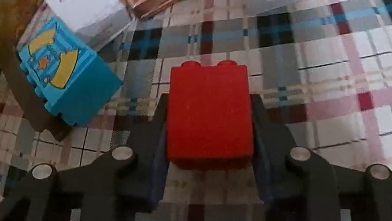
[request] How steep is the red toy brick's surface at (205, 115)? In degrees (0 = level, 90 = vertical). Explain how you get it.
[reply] Normal (right, down, forward): (-0.07, -0.29, -0.96)
Up: (-0.29, -0.36, -0.89)
Result: 14 degrees.
